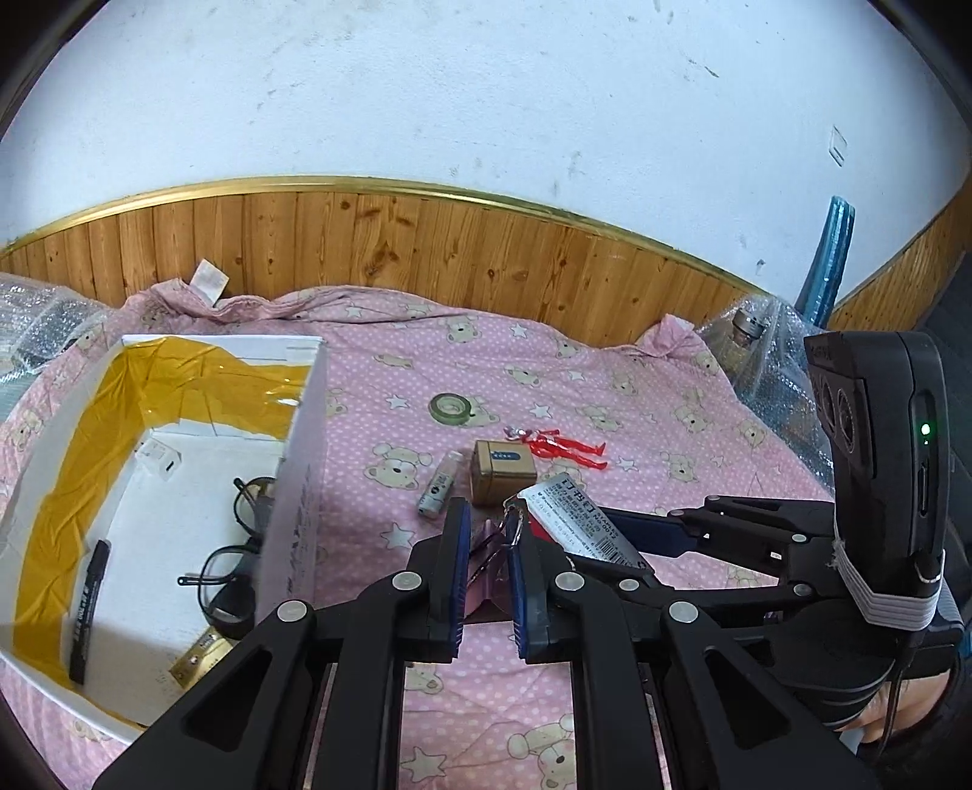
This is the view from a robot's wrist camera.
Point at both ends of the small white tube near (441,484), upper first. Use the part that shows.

(457,451) and (424,517)

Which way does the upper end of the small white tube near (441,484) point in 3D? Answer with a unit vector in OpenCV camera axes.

(0.21, -0.43, 0.88)

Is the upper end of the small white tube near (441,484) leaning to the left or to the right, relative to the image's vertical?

Right.

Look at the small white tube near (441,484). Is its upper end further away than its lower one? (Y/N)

Y

